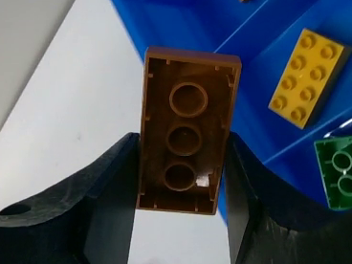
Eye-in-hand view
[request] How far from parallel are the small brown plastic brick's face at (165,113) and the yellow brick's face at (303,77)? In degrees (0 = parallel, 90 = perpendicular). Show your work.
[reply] Normal (right, down, forward): (-0.08, 0.46, -0.88)
Other normal: (-0.69, 0.14, -0.71)
Result: 42 degrees
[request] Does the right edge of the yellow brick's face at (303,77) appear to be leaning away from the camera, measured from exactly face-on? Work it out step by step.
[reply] Normal (right, down, forward): (-0.69, 0.14, -0.71)
Result: No
